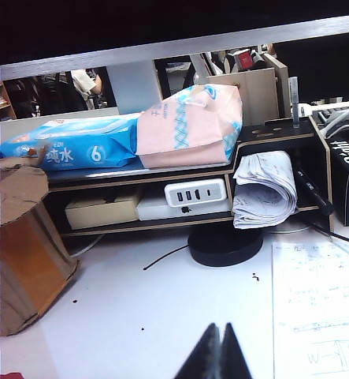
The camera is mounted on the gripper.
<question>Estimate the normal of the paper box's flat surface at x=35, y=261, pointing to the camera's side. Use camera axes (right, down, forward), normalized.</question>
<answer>x=0.92, y=-0.02, z=-0.39</answer>
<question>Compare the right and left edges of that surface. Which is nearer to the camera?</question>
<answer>left</answer>
